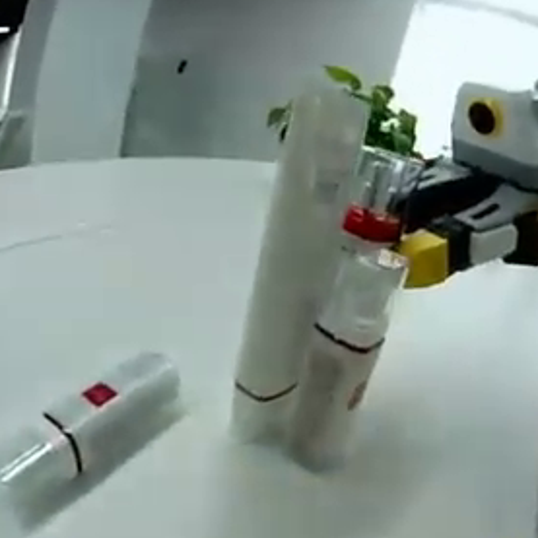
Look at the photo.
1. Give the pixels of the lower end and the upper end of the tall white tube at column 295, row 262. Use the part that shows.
column 253, row 440 and column 340, row 87
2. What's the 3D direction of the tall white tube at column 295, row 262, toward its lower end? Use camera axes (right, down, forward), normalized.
[-0.20, 0.93, 0.30]
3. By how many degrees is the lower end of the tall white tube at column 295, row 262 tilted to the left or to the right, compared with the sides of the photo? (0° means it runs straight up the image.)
14 degrees left
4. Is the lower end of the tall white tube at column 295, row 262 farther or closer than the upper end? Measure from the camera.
farther
